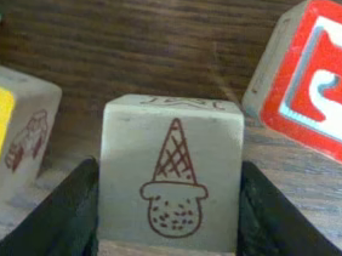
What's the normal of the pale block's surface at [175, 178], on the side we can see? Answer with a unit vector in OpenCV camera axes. [-0.10, 0.22, -0.97]
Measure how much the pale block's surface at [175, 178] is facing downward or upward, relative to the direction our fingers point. 25 degrees upward
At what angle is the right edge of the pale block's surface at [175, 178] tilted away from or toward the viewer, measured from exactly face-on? 5 degrees toward the viewer
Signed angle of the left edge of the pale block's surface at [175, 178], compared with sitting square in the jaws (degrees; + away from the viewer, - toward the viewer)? 6
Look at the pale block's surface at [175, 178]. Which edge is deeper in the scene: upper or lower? the lower edge
